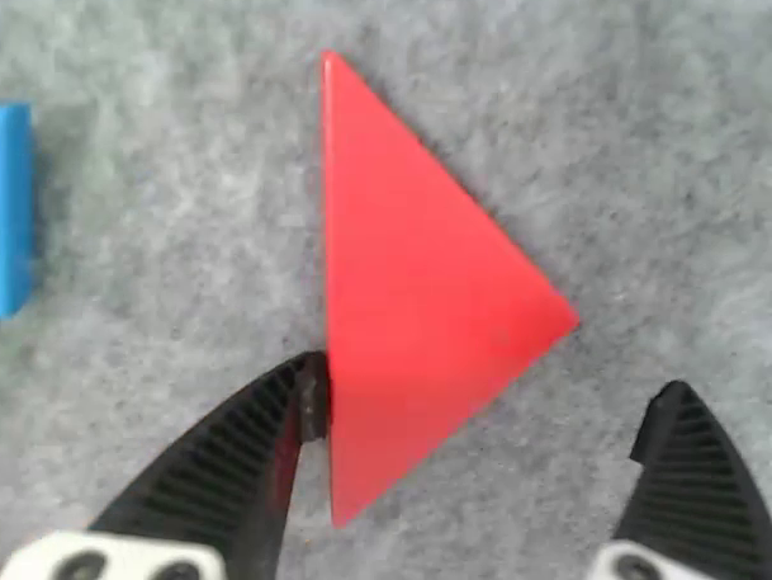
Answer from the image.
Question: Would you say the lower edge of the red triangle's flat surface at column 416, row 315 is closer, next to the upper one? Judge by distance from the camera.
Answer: nope

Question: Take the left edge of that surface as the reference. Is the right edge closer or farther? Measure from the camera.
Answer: farther

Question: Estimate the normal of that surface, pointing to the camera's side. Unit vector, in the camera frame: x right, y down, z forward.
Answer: x=0.18, y=0.40, z=-0.90

